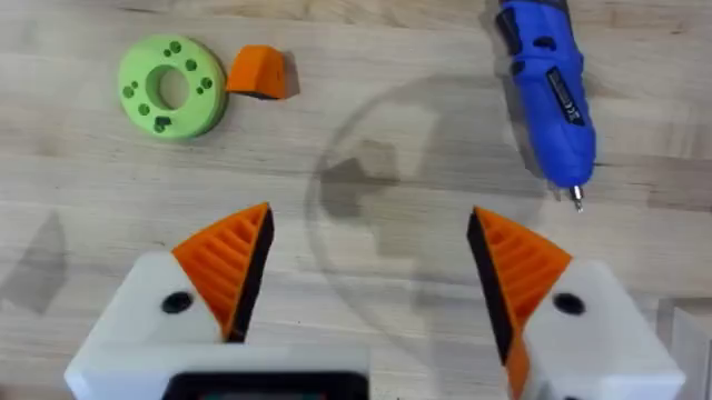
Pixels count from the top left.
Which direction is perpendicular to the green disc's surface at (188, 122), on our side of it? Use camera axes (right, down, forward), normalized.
(-0.05, 0.19, -0.98)

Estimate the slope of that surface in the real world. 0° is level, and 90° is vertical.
1°

